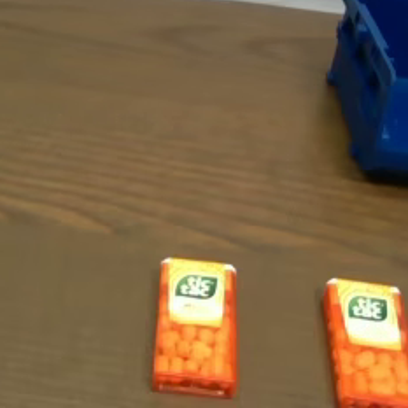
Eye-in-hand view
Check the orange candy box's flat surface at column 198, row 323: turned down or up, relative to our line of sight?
up

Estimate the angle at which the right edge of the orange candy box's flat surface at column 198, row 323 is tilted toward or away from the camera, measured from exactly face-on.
8 degrees away from the camera

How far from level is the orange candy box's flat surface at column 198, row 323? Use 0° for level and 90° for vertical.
4 degrees

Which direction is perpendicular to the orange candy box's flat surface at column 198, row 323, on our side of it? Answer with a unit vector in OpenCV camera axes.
[0.12, -0.66, -0.74]

